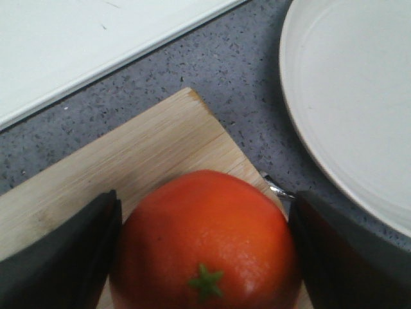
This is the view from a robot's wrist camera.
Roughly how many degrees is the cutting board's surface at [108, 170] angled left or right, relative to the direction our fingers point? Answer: 7° right
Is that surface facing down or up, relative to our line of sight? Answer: Up
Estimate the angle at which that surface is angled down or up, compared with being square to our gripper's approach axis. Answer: 39° up
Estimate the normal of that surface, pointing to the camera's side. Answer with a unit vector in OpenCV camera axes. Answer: x=0.13, y=-0.27, z=-0.95
